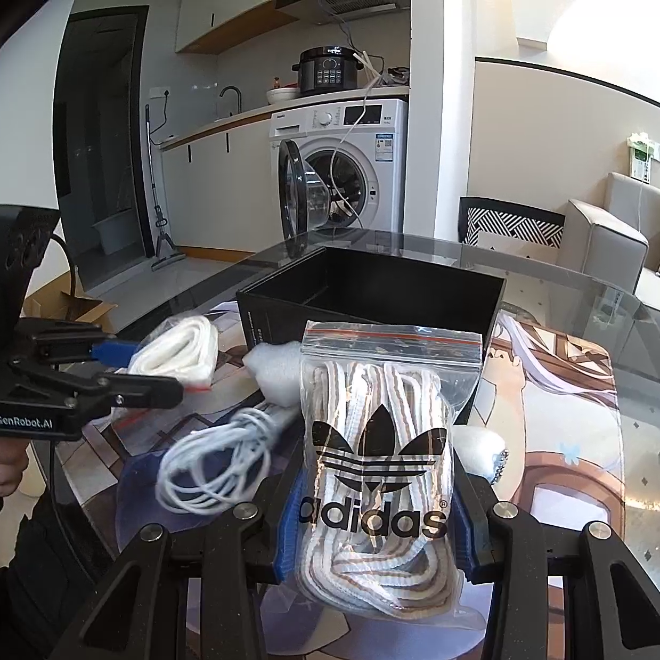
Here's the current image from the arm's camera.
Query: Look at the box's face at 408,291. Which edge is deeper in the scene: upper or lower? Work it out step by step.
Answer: Normal (right, down, forward): [-0.54, 0.42, -0.73]
Result: Lower.
